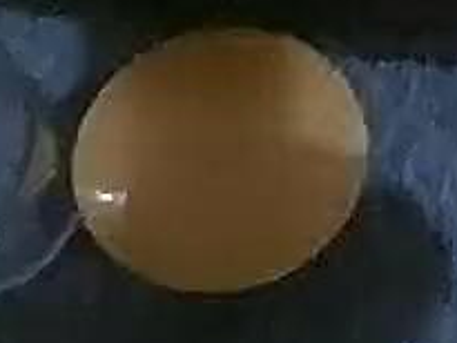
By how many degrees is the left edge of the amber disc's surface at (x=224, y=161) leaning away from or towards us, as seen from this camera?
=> away by 8 degrees
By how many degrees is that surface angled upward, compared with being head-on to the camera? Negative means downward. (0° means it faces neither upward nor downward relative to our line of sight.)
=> 9
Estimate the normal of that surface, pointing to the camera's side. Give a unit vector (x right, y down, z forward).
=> x=-0.14, y=-0.14, z=-0.98
